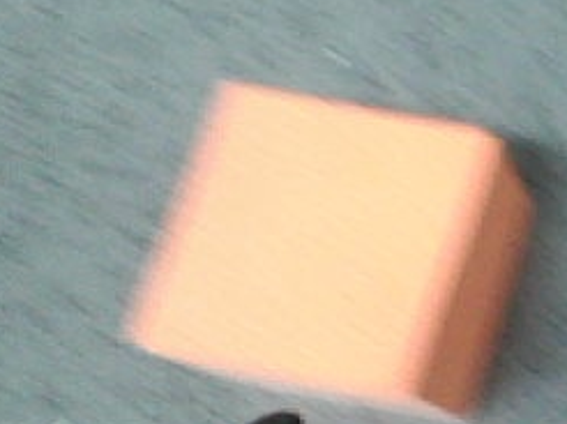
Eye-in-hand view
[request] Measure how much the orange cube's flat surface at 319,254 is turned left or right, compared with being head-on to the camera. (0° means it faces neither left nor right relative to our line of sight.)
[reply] 16 deg left.
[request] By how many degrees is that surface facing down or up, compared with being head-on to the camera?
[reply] 16 deg up.
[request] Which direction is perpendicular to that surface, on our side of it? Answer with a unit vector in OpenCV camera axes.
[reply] [-0.30, -0.30, -0.91]
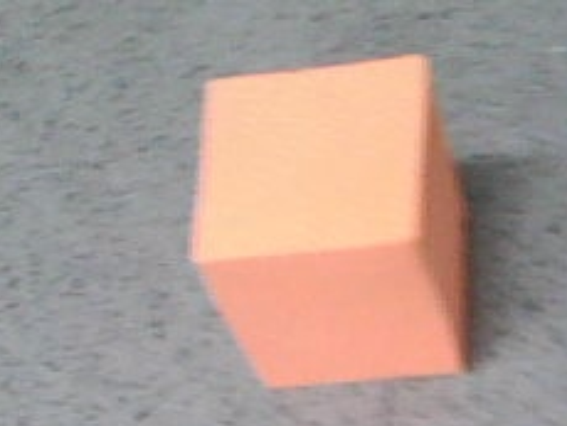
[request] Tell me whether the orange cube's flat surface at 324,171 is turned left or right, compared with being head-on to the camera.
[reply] Left.
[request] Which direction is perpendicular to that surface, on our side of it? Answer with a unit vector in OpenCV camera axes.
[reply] [-0.26, -0.62, -0.74]
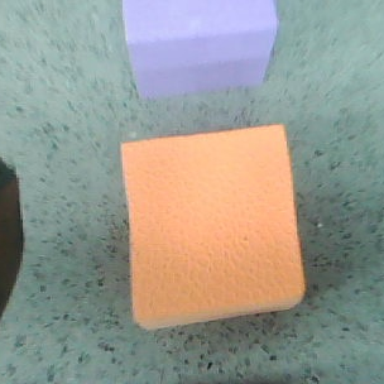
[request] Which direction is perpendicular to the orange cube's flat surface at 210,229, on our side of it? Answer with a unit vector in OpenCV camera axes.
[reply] [0.00, -0.23, -0.97]
